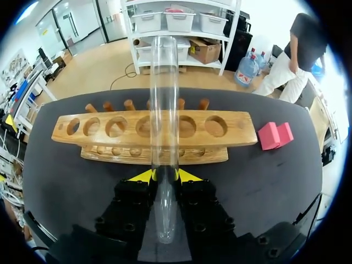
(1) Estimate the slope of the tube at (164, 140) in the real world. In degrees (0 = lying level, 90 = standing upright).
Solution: 25 deg
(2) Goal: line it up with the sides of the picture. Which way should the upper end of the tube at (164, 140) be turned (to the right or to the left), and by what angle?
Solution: turn it right by 1 deg
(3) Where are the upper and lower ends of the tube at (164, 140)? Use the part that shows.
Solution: (164, 36) and (167, 243)
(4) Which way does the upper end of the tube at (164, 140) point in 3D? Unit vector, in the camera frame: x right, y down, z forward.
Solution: (-0.01, -1.00, -0.01)
